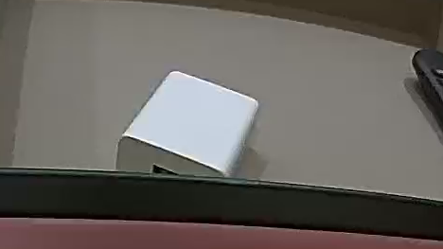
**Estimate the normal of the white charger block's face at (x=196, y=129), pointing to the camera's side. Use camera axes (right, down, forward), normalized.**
x=0.22, y=-0.77, z=-0.59

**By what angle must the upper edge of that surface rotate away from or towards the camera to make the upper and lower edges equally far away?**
Turn it 52° towards the camera.

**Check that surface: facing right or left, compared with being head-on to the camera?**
Right.

